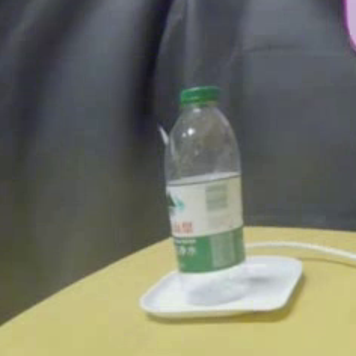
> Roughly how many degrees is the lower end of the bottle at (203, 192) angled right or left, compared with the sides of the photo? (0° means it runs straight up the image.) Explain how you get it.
Ends: lower (214, 304); upper (201, 85)
Result: 4 degrees right
